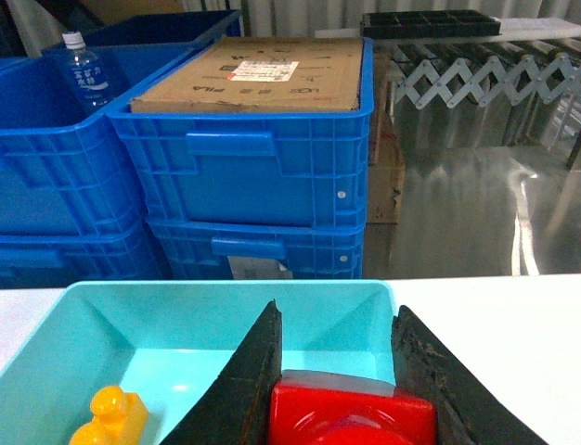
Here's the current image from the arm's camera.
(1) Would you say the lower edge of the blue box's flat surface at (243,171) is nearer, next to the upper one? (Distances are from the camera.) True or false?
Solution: False
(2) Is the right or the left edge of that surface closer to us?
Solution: The right edge
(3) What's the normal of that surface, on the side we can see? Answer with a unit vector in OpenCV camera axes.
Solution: (-0.15, 0.61, -0.78)
